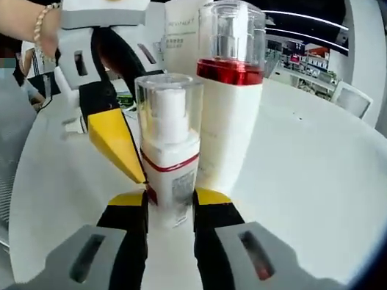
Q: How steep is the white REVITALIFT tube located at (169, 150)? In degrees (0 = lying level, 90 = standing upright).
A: 82°
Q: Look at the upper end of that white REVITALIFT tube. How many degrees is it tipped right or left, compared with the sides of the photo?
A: 4° left
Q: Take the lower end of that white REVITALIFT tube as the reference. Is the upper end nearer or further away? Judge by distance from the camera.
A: Nearer
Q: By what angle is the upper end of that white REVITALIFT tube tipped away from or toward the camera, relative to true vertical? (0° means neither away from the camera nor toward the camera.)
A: 7° away from the camera
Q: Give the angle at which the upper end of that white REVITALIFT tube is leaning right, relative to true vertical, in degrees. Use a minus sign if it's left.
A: -3
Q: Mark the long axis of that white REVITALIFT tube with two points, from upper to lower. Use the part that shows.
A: (163, 74) and (174, 226)
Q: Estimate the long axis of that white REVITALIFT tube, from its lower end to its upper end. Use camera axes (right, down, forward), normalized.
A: [0.01, -0.87, -0.48]
